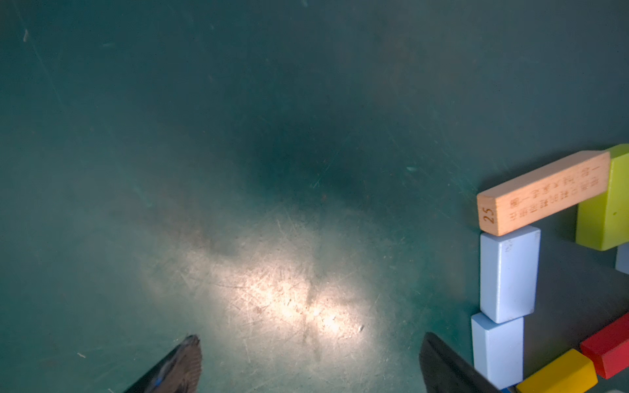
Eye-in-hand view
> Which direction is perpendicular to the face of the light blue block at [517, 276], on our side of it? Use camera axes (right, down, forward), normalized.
(0.14, 0.23, -0.96)
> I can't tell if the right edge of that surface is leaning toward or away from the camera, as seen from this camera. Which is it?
Away from the camera
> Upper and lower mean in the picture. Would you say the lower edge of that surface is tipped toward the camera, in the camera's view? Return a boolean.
False
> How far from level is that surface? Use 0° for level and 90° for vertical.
0 degrees
